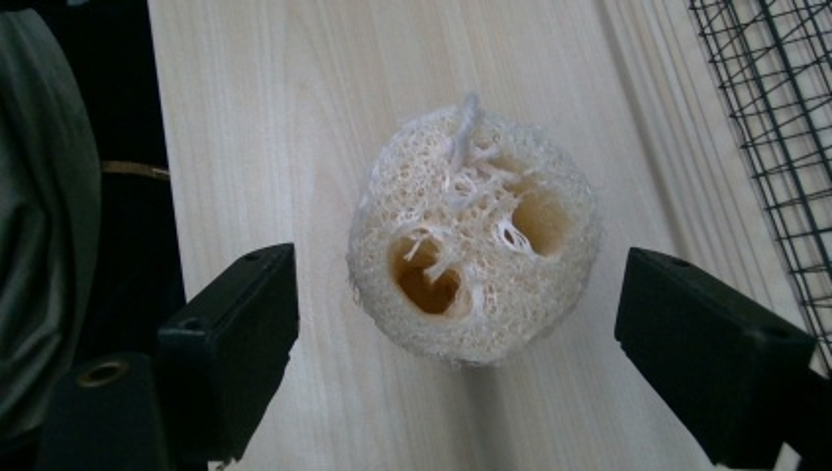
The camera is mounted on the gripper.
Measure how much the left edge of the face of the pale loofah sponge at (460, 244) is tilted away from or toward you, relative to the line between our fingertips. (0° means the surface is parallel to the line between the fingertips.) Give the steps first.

Normal (right, down, forward): [0.00, 0.04, -1.00]
Line between the fingertips: [1.00, 0.01, 0.01]
Result: 0 deg

